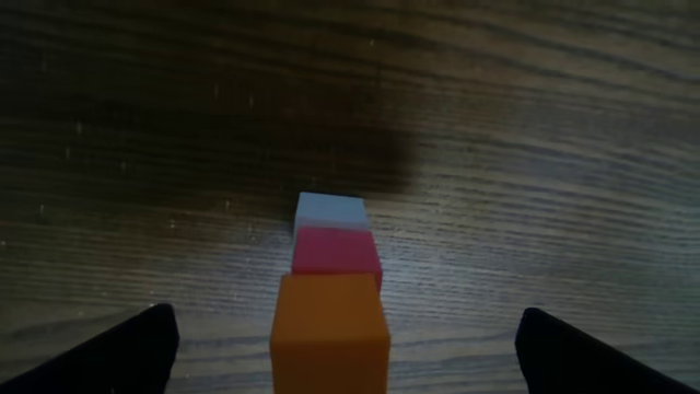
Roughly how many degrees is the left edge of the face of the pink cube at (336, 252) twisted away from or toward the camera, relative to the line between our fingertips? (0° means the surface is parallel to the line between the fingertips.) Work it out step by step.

Normal (right, down, forward): (0.08, -0.91, -0.42)
Line between the fingertips: (1.00, 0.01, -0.04)
Result: toward by 5°

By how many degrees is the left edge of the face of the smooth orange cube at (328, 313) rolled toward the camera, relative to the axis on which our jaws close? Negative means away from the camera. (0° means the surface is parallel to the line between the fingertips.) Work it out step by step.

Normal (right, down, forward): (0.03, -0.88, -0.47)
Line between the fingertips: (1.00, 0.01, -0.04)
Result: 2

